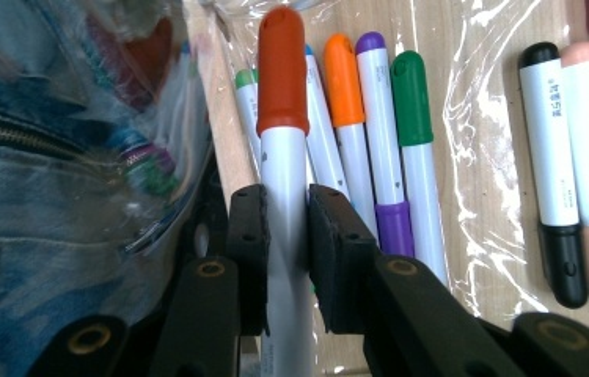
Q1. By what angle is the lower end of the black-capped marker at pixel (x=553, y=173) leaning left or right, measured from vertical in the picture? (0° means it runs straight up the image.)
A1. Right by 7°

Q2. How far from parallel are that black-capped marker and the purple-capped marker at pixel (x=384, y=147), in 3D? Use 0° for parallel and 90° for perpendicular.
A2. 4°

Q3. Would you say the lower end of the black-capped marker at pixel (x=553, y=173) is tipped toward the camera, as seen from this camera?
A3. Nope

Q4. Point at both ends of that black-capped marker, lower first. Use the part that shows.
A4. (x=570, y=307) and (x=538, y=43)

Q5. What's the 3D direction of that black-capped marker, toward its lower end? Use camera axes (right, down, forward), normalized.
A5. (0.21, 0.97, 0.15)

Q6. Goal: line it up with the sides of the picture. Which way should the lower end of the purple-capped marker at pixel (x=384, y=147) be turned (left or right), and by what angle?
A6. Turn it left by 8°

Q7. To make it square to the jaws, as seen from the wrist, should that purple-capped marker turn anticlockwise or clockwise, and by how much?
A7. Turn it clockwise by 10°

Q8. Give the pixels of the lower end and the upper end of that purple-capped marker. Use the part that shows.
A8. (x=398, y=257) and (x=368, y=32)

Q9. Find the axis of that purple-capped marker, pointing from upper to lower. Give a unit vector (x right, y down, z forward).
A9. (0.16, 0.98, 0.11)

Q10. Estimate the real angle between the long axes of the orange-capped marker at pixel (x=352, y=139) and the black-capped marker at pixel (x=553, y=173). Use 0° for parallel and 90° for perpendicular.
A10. 1°

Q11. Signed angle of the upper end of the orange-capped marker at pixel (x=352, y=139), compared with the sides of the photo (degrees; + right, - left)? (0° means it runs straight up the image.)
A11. -10

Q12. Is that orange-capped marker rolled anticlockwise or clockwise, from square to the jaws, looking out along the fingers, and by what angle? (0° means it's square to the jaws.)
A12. Anticlockwise by 12°

